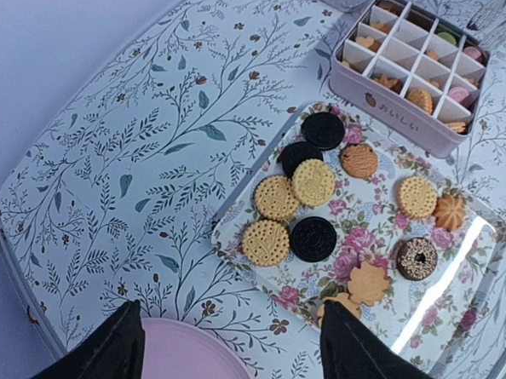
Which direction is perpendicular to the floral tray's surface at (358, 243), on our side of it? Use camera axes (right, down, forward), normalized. [-0.12, -0.29, -0.95]
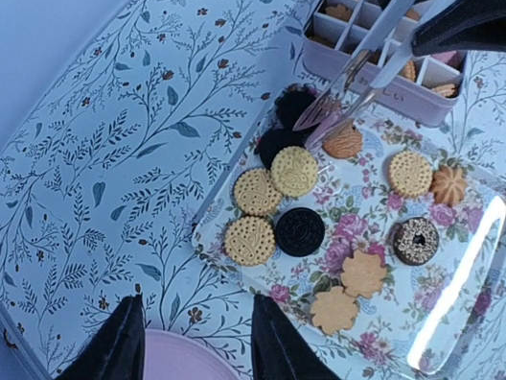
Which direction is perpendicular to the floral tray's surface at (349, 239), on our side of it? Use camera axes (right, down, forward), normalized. [-0.14, -0.26, -0.96]
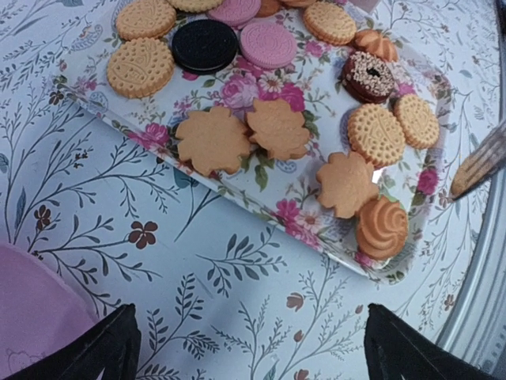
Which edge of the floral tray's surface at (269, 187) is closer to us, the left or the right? The left edge
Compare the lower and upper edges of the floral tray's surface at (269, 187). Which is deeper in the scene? The upper edge
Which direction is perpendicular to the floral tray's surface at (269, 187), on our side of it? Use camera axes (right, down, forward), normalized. [0.16, -0.16, -0.97]
